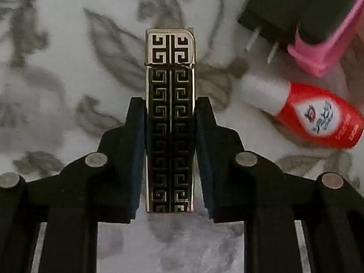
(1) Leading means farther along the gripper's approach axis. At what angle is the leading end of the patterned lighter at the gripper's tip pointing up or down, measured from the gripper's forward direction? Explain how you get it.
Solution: Ends: upper x=171, y=28; lower x=168, y=213
Axis, lower to upper (right, down, forward): (0.01, -0.98, -0.17)
Fingers: (-0.06, -0.59, 0.81)
Result: 64 deg up.
